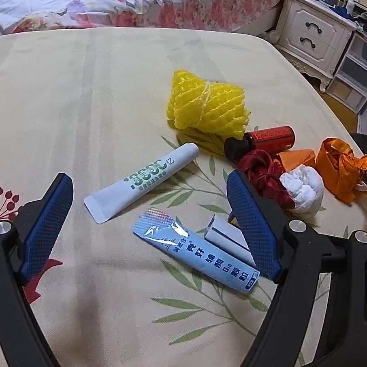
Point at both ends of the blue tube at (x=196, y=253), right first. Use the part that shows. (x=254, y=286) and (x=140, y=215)
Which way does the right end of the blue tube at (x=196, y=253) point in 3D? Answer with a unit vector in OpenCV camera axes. (0.82, 0.50, -0.26)
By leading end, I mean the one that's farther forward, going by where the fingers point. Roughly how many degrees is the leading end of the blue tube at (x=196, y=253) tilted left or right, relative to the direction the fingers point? 52 degrees left.
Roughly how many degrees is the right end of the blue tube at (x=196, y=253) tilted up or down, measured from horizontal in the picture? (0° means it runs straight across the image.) 32 degrees down.
